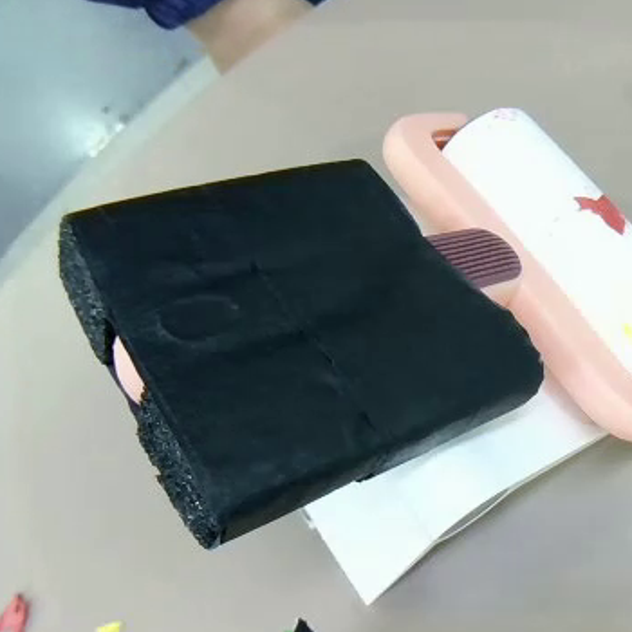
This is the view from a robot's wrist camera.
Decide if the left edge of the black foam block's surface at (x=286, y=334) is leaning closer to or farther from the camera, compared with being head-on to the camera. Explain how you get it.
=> Normal (right, down, forward): x=0.23, y=-0.60, z=-0.77
Result: closer to the camera
